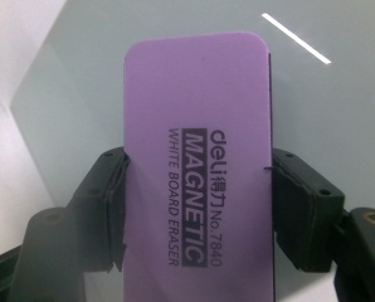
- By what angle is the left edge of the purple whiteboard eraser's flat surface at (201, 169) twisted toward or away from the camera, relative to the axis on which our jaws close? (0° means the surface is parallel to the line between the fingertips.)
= 9° away from the camera
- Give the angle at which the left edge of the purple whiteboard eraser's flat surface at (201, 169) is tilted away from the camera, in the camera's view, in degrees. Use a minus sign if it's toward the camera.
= 2
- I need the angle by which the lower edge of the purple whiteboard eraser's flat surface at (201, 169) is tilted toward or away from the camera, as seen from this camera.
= 2° toward the camera
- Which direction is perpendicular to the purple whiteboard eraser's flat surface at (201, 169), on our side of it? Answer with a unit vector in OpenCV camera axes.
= x=-0.08, y=-0.11, z=-0.99
